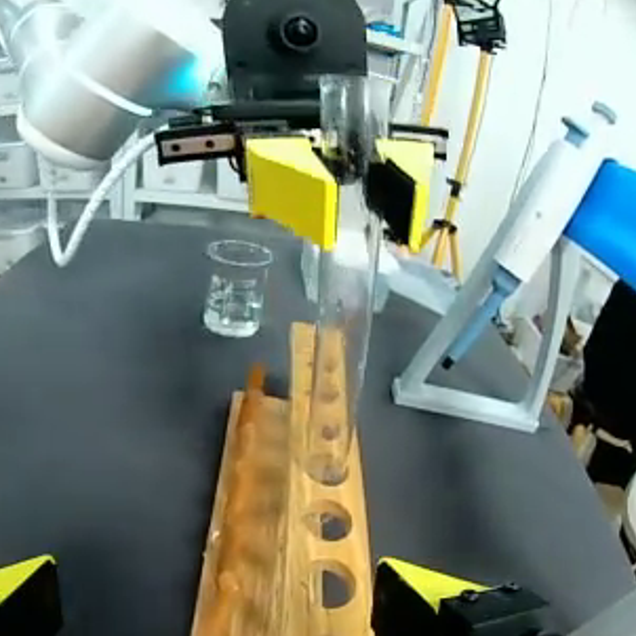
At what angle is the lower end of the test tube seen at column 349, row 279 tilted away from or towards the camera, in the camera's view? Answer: Away by 27°.
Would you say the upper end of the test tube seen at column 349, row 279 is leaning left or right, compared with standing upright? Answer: Left.
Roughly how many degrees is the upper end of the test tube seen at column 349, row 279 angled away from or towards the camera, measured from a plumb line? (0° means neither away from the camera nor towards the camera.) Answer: Towards by 1°.
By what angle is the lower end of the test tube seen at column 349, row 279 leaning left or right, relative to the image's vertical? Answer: Left by 4°.
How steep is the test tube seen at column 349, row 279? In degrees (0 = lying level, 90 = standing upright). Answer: 81°.
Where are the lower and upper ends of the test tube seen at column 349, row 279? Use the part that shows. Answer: column 325, row 485 and column 354, row 76
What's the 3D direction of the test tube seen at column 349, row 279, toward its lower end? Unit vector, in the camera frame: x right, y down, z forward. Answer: x=-0.06, y=0.89, z=0.44
